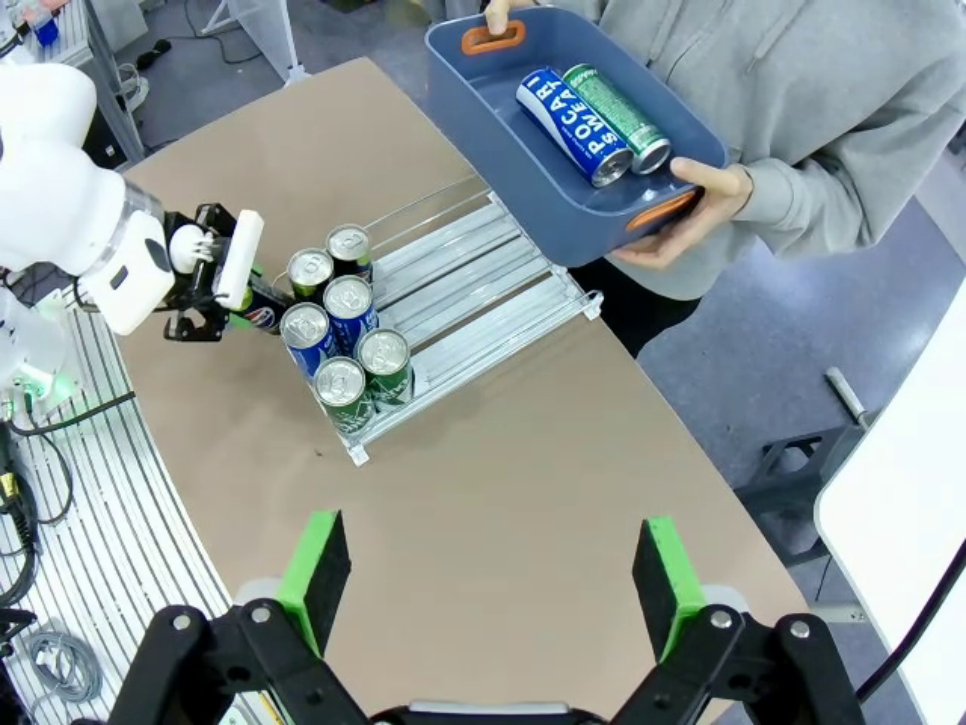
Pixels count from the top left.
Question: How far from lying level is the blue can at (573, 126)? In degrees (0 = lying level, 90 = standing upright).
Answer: 1°

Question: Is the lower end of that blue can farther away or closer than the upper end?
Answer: closer

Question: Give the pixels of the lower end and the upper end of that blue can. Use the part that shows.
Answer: (620, 176) and (524, 78)

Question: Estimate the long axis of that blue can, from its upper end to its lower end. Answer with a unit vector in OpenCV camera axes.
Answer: x=0.55, y=0.80, z=-0.24

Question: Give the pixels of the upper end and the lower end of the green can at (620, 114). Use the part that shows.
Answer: (572, 67) and (665, 162)

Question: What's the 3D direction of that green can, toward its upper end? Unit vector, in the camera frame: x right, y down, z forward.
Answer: x=-0.56, y=-0.80, z=0.21

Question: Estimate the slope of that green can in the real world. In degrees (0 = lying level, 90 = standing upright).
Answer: 3°

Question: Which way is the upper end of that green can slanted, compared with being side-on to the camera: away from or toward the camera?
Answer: away

